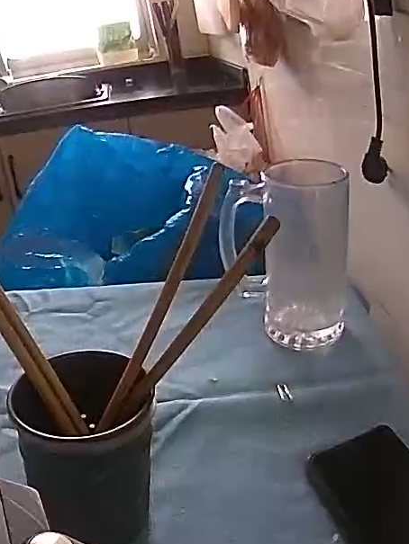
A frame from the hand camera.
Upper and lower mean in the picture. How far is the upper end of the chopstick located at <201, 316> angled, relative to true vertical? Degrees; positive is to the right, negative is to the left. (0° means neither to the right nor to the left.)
32
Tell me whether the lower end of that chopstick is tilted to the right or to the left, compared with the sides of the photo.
Left
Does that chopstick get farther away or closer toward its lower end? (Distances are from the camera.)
Farther away
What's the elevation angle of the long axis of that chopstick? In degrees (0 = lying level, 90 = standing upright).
56 deg
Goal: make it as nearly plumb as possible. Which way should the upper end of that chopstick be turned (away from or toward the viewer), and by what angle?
Turn it 13 deg away from the viewer
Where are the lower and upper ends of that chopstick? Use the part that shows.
<122, 412> and <274, 216>
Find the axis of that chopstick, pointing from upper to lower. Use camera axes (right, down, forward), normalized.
[-0.50, 0.69, 0.52]
